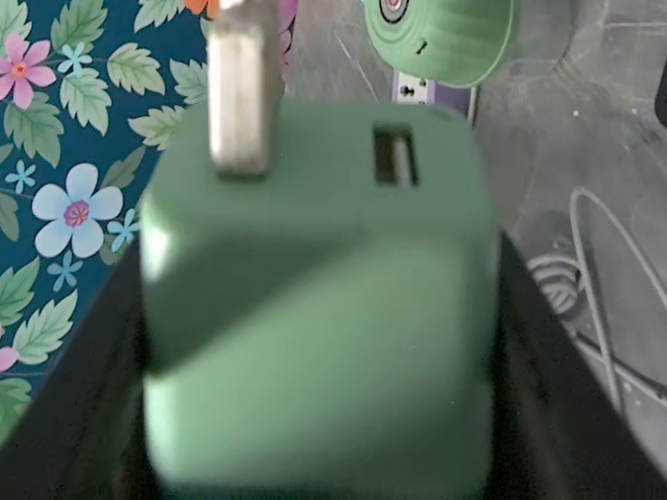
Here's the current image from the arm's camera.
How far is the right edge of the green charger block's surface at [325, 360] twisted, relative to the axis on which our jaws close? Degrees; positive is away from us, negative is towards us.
-1
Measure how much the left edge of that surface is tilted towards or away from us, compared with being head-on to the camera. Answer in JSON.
{"direction": "towards", "degrees": 1}
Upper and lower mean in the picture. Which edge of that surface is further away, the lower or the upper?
the lower edge
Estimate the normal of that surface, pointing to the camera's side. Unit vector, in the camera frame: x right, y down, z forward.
x=0.03, y=0.58, z=-0.81
